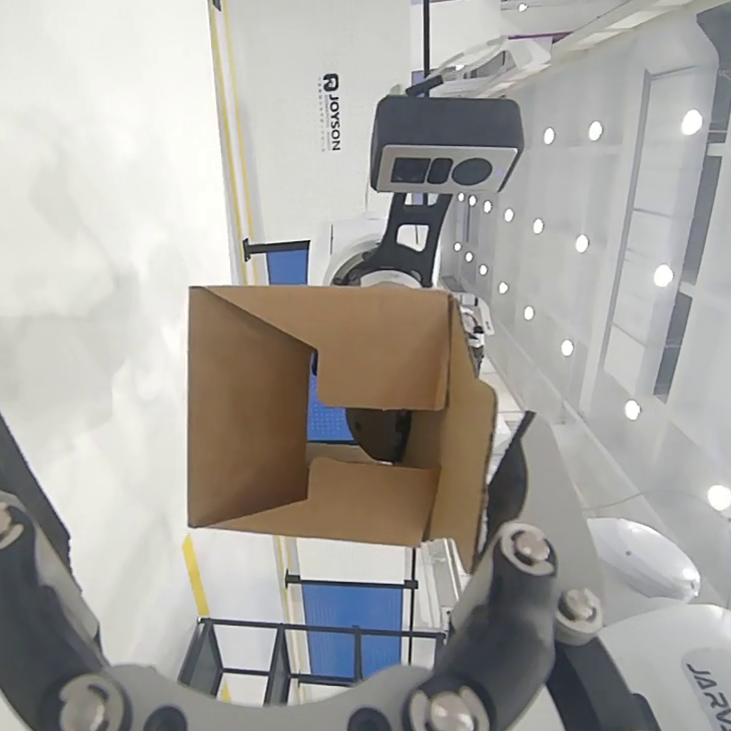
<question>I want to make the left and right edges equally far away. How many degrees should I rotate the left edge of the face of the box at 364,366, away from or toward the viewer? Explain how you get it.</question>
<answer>Normal (right, down, forward): (0.00, 0.17, -0.98)
Result: 0°</answer>
